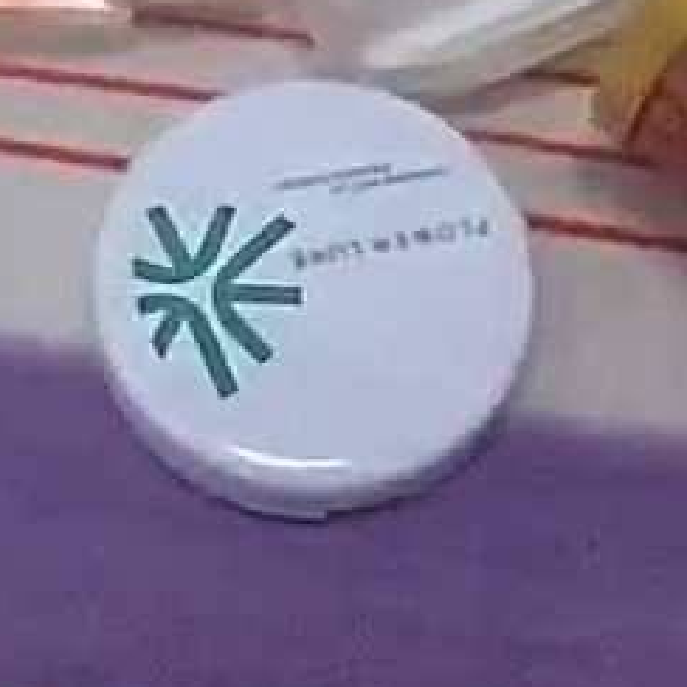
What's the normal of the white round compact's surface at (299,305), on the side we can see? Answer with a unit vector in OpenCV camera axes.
[0.11, -0.33, -0.94]
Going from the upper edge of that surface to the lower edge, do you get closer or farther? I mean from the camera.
Closer
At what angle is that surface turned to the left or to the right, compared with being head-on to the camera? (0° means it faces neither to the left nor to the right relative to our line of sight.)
5° right
